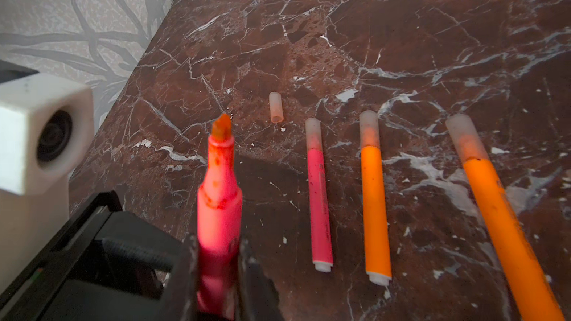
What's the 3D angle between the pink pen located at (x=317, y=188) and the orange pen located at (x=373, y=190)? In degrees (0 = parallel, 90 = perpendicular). 5 degrees
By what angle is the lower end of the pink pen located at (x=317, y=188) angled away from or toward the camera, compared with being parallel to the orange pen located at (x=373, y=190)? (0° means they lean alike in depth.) 1 degree toward
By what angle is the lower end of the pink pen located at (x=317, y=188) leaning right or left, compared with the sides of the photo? 4 degrees right
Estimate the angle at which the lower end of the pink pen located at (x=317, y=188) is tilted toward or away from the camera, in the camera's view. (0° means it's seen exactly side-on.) 20 degrees toward
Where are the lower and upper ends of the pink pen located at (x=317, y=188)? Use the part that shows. (x=323, y=272) and (x=312, y=117)
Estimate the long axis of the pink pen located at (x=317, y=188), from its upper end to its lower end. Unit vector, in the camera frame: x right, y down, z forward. x=-0.03, y=0.91, z=-0.41
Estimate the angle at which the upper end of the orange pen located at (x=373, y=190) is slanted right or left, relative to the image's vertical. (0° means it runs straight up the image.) 5 degrees left
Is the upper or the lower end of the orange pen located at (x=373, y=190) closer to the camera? Lower
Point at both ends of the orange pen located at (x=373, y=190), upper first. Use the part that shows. (x=366, y=110) and (x=381, y=285)
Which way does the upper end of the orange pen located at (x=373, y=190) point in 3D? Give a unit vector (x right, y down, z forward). x=0.11, y=-0.92, z=0.38
